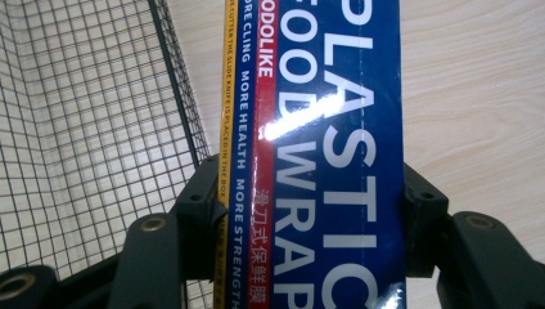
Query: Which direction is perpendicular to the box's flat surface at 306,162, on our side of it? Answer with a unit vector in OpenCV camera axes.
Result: x=0.10, y=-0.12, z=-0.99
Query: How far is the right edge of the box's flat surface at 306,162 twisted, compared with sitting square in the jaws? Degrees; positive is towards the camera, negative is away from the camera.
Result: -6
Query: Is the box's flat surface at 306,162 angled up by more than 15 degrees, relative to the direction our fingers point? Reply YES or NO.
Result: YES
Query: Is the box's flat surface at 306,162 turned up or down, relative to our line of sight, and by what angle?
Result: 5 degrees up
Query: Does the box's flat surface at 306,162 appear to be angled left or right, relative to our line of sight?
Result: Right
